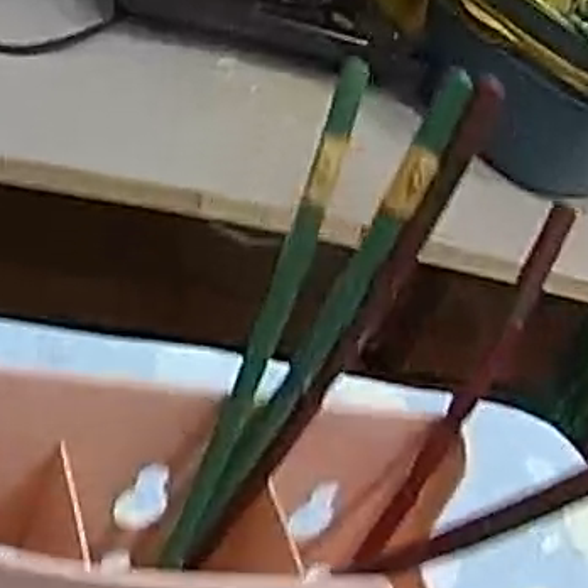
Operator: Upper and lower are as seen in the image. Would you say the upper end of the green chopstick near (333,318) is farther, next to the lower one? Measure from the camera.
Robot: Nope
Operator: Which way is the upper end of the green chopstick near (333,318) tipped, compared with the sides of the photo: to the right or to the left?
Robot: To the right
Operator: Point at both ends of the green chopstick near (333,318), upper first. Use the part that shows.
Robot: (464,71) and (177,552)
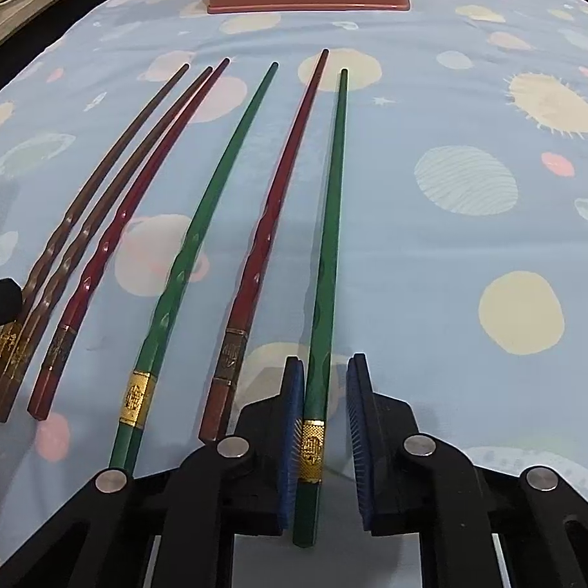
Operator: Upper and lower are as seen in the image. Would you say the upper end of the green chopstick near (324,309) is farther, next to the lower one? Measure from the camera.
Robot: Yep
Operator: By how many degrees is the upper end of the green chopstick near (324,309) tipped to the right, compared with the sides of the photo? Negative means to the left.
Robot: 5
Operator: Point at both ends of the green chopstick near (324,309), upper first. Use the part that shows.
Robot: (344,69) and (304,547)
